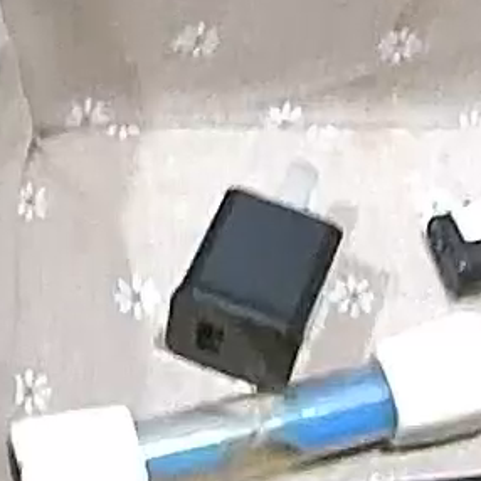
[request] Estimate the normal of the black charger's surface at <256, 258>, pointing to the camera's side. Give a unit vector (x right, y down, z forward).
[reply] x=0.05, y=-0.49, z=-0.87
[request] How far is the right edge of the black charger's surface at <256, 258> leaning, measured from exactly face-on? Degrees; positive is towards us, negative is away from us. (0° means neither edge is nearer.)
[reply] -4
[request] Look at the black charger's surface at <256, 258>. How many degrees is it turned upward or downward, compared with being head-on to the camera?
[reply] 28 degrees upward
